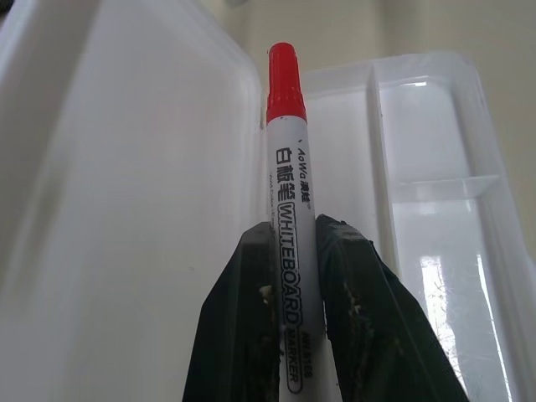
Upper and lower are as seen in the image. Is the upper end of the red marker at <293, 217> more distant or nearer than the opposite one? More distant.
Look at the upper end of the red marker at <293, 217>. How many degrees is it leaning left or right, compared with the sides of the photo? 4° left.
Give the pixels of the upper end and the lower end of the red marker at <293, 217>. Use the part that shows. <280, 43> and <307, 401>
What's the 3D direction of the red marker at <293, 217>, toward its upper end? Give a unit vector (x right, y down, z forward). x=-0.05, y=-0.94, z=0.34
